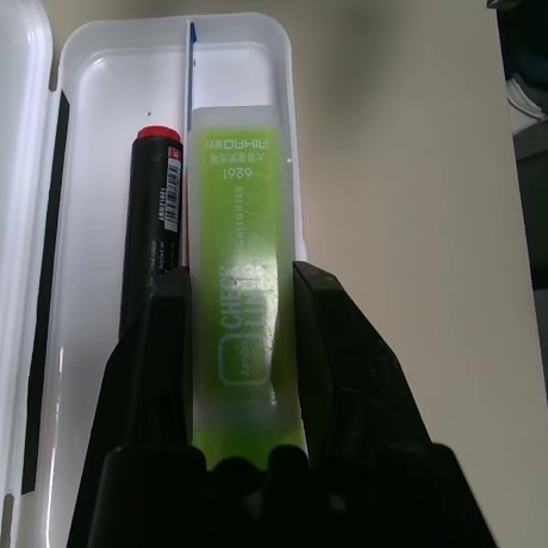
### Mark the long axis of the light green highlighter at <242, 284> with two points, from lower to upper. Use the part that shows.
<248, 467> and <236, 106>

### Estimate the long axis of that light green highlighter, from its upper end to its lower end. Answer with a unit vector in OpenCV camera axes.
x=0.04, y=0.98, z=-0.17

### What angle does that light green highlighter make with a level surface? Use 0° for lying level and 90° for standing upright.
4 deg

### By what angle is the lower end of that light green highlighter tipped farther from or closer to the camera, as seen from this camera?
Closer to the camera by 10 deg

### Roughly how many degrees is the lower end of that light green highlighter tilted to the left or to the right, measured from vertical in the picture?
To the right by 2 deg

